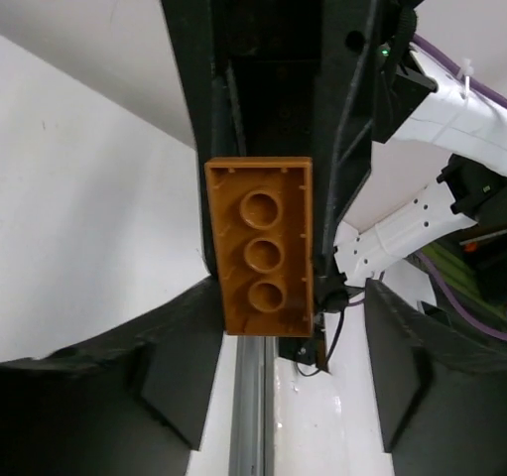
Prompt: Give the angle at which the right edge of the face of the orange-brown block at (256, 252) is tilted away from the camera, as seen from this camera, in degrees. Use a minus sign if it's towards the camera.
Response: -12

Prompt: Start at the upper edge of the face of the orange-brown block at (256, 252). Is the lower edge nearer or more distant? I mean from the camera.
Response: More distant.

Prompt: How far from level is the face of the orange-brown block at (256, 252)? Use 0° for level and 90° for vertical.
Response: 74°.

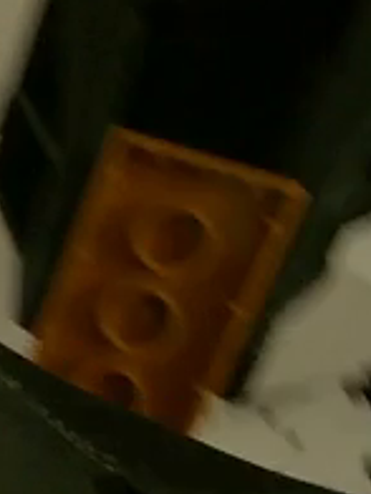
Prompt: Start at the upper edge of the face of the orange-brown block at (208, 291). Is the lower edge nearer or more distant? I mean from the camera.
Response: More distant.

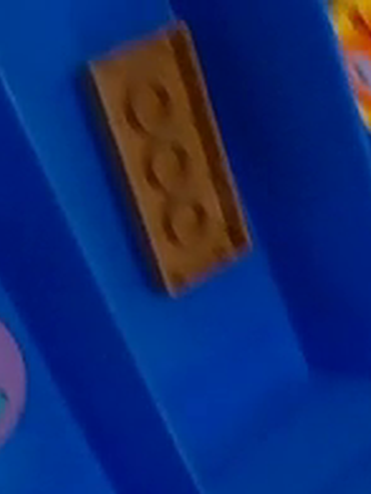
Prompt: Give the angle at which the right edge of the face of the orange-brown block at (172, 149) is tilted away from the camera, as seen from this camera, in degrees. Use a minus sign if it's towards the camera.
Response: 33

